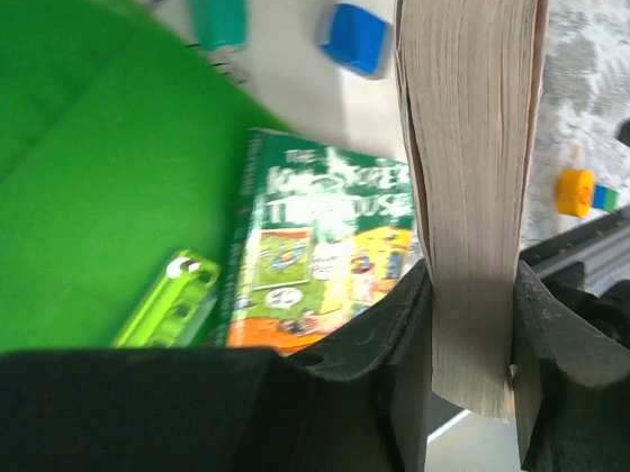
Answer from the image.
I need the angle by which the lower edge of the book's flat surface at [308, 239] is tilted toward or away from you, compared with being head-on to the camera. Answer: 12° away from me
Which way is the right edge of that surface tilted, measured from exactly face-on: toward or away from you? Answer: away from me
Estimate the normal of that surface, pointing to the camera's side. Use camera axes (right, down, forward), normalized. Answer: [0.49, 0.18, -0.85]
